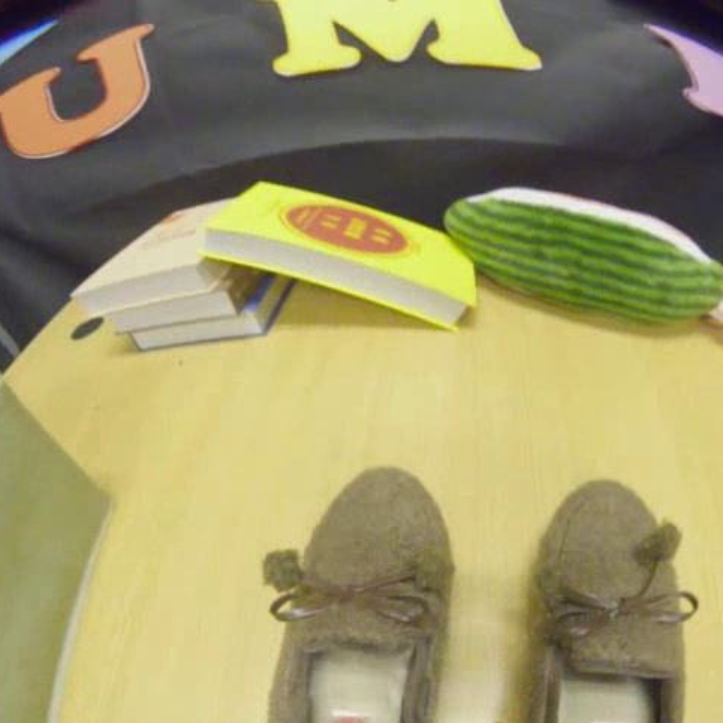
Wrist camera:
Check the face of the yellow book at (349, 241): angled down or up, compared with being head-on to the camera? up
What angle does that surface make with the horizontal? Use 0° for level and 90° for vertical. 30°
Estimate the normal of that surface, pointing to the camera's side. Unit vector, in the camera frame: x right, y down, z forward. [0.34, -0.70, -0.62]
